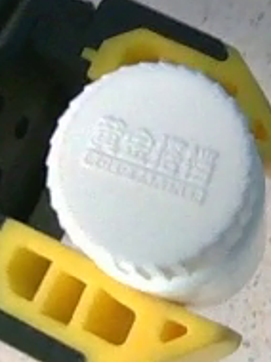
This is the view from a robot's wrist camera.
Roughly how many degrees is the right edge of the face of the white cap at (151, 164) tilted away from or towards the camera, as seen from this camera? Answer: 4 degrees towards the camera
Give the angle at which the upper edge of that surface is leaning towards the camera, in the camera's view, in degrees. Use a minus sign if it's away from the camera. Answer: -12
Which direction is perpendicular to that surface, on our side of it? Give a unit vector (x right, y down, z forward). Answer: (-0.09, -0.19, -0.98)
